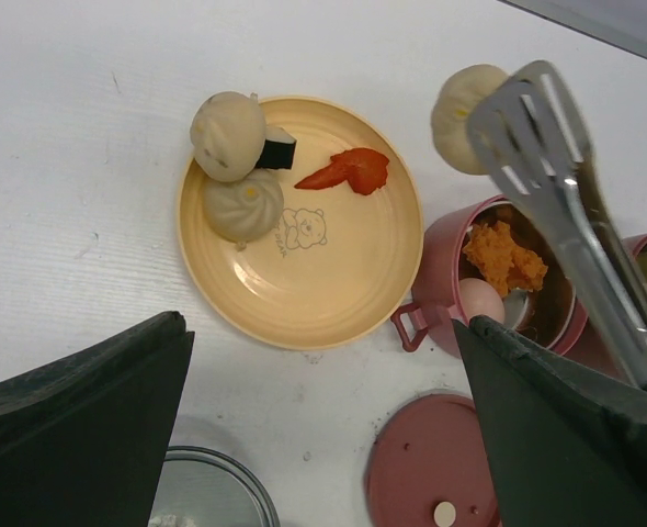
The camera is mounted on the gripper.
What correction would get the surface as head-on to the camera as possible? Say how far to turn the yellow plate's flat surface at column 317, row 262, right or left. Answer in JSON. {"turn": "left", "degrees": 18}
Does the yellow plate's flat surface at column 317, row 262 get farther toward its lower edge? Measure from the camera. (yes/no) no
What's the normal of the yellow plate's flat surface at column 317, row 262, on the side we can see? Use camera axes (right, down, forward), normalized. [0.31, -0.14, -0.94]
